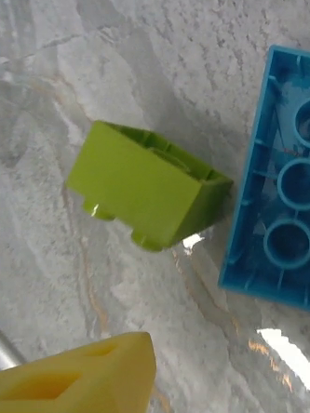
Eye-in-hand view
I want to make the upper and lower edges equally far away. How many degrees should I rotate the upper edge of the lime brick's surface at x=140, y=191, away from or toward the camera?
Turn it away from the camera by 4°
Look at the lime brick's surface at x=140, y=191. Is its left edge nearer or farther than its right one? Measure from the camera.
Farther
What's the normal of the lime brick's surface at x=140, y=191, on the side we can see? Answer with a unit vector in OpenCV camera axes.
(-0.42, 0.10, -0.90)
